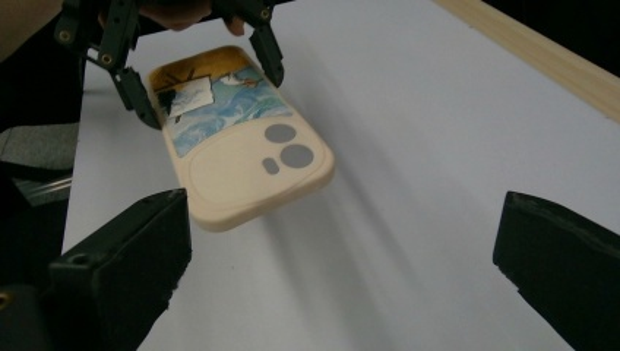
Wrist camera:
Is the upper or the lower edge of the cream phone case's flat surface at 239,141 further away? the upper edge
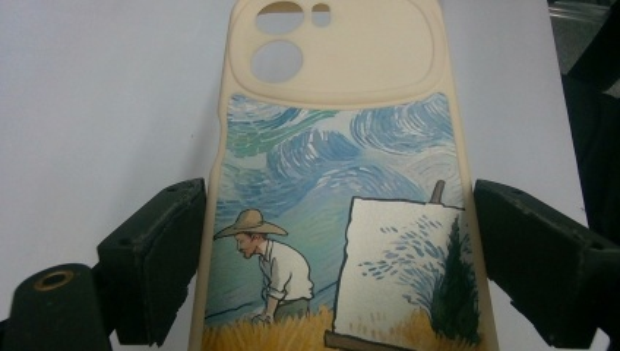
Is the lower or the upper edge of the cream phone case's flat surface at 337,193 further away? the upper edge
